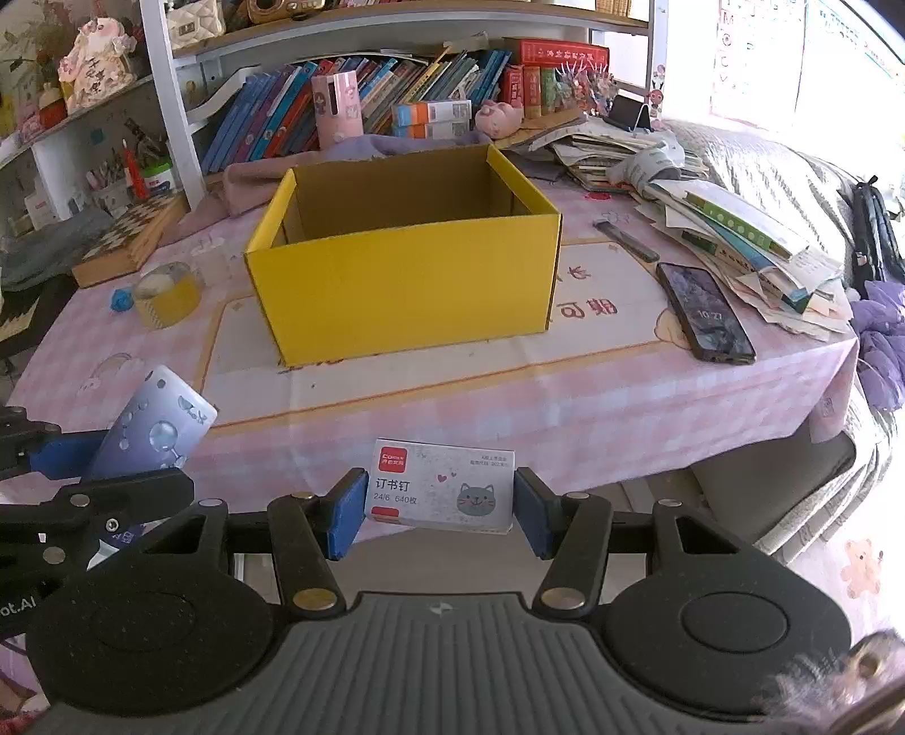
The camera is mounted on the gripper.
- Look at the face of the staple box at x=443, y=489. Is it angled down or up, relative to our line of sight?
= up
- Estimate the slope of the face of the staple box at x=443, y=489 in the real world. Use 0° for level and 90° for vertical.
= 15°
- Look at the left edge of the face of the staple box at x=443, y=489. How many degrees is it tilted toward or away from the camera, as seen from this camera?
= 1° away from the camera
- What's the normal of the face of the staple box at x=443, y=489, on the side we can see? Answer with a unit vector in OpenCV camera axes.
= [0.01, -0.49, -0.87]
